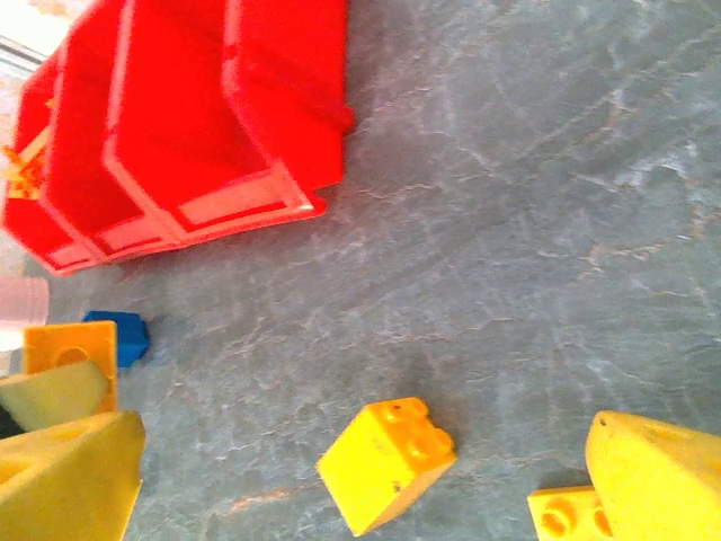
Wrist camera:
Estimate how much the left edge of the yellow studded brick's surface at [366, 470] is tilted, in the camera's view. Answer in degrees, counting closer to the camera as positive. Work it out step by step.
Normal (right, down, forward): (-0.63, -0.14, -0.76)
Result: -40

